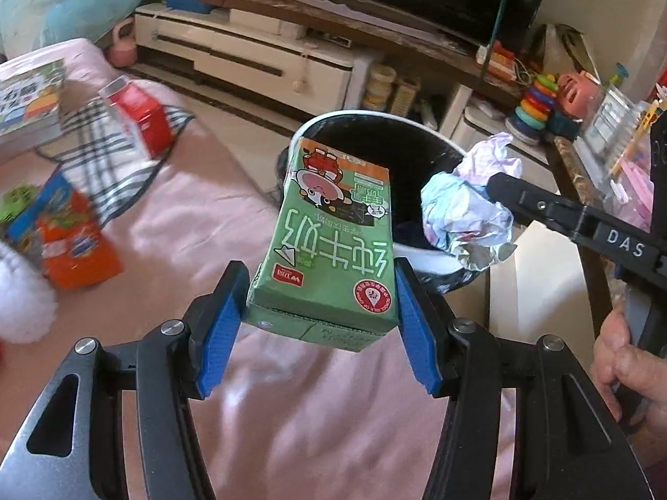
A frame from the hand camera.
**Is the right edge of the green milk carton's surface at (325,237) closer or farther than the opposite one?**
farther

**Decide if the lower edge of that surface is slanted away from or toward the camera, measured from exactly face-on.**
toward the camera

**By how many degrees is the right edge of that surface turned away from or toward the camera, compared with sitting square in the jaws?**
away from the camera by 19 deg

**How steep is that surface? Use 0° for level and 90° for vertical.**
10 deg

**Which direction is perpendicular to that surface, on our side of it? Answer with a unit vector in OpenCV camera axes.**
[0.38, -0.51, -0.77]

